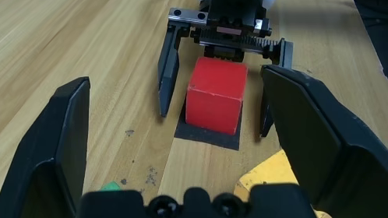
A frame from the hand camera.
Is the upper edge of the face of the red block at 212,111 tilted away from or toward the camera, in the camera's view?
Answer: toward
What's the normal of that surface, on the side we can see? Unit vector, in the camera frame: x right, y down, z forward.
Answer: (-0.24, 0.70, -0.67)
